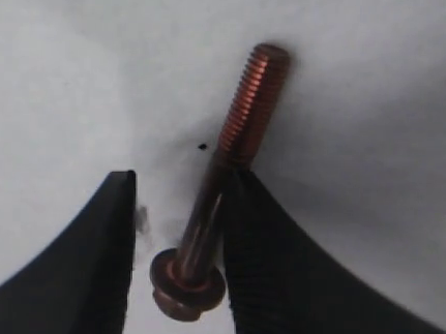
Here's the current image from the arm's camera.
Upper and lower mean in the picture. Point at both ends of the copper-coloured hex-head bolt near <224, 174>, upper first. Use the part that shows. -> <273, 45> and <169, 316>
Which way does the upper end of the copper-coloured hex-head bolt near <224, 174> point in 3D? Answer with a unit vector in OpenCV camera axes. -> (0.32, -0.80, -0.50)
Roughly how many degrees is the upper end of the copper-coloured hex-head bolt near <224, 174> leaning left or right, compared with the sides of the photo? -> 21° right
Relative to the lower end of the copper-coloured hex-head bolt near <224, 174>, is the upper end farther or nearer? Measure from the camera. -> nearer
